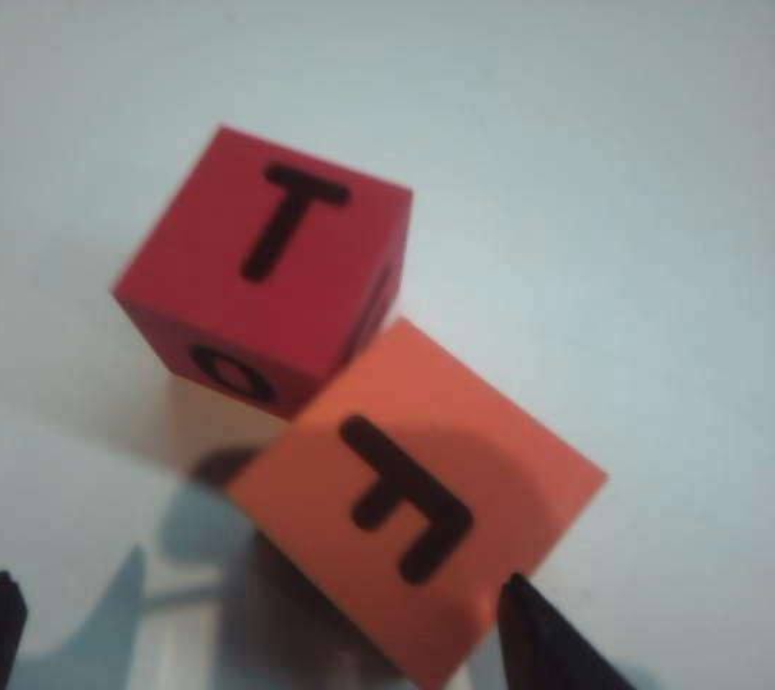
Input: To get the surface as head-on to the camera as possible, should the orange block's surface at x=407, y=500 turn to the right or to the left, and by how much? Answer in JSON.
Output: {"turn": "left", "degrees": 5}
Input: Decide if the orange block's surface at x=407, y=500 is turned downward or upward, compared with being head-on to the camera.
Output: up
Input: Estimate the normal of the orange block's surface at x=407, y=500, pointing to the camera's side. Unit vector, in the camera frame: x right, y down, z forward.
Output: [0.05, -0.41, -0.91]
